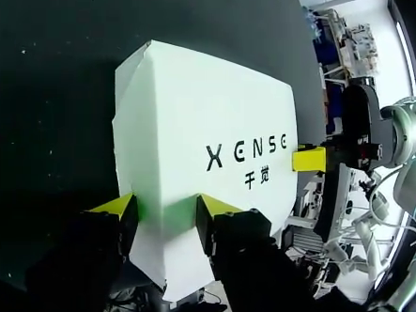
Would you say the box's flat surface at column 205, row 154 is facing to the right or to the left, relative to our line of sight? right
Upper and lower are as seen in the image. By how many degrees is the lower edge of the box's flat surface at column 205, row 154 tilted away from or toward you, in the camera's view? 5 degrees away
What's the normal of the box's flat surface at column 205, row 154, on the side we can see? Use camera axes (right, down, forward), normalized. [0.73, 0.07, -0.68]
